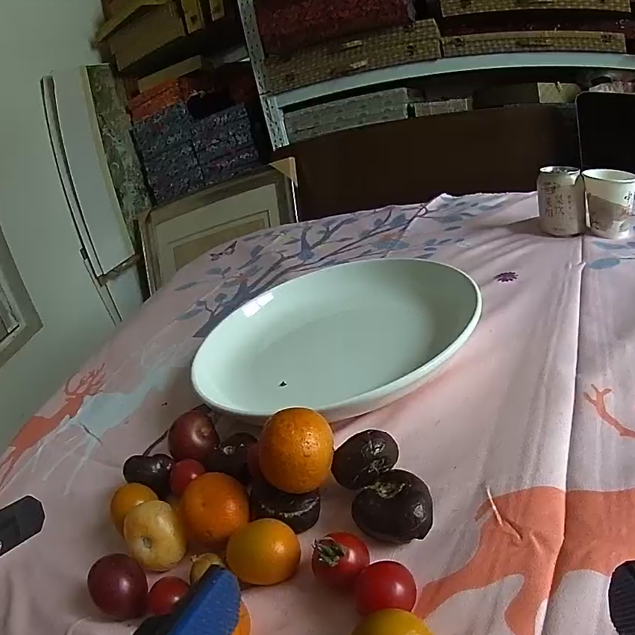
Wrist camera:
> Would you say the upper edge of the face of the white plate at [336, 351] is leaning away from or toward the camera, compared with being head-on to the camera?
away from the camera
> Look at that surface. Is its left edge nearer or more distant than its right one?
more distant
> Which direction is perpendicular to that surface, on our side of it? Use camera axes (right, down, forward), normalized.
(-0.27, -0.86, -0.42)
